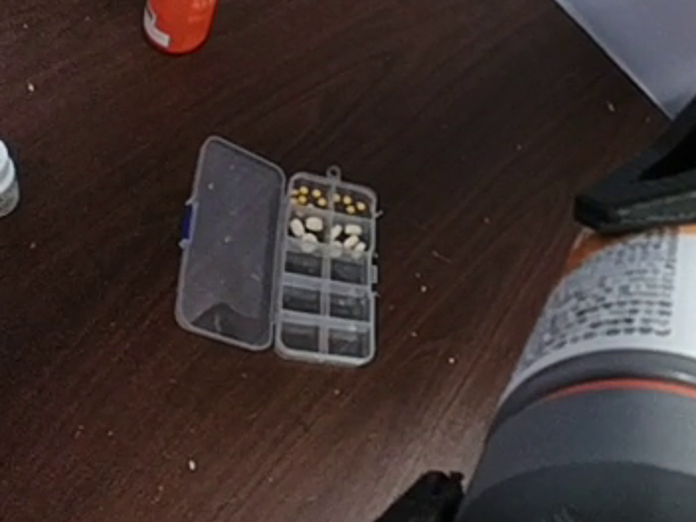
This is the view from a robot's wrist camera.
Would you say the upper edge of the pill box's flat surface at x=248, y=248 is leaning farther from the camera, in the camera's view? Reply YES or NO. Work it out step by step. Normal (right, down, forward): (0.17, -0.40, -0.90)
Result: YES
